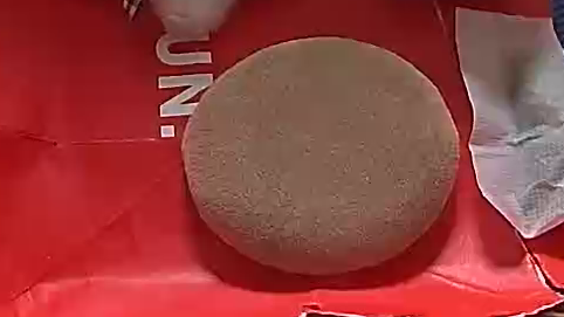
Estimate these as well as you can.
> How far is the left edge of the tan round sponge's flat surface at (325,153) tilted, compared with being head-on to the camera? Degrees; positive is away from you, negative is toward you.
-4
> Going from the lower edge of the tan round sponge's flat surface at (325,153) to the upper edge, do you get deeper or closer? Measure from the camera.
deeper
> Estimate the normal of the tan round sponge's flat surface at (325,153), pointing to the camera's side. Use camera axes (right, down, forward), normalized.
x=0.02, y=-0.42, z=-0.91
